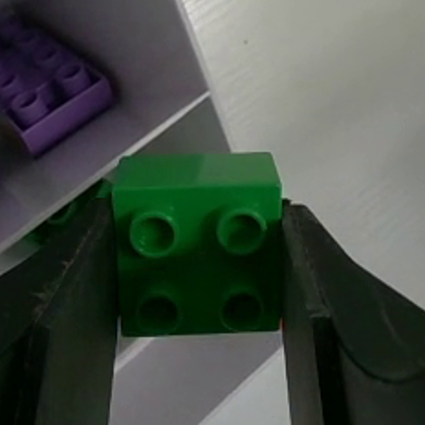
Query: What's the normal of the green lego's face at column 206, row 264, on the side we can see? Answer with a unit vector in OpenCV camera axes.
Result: (0.02, 0.35, -0.94)
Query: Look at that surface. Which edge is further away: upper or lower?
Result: lower
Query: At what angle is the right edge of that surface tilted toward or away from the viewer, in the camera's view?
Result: away by 1 degree
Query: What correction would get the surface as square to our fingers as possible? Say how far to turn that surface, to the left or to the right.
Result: turn it left by 3 degrees
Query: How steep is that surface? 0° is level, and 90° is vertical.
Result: 27 degrees
